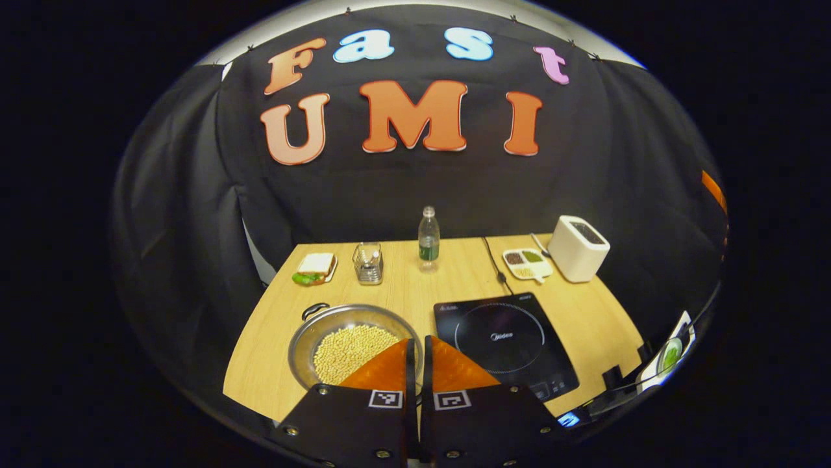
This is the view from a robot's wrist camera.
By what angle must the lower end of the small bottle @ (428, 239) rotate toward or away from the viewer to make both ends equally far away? Turn it toward the viewer by 23°.
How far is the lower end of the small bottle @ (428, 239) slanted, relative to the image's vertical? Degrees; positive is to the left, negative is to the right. 1
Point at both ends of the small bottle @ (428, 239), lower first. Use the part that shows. (427, 272) and (429, 206)
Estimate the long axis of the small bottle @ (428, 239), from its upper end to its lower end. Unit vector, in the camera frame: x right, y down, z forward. x=0.00, y=0.94, z=0.35
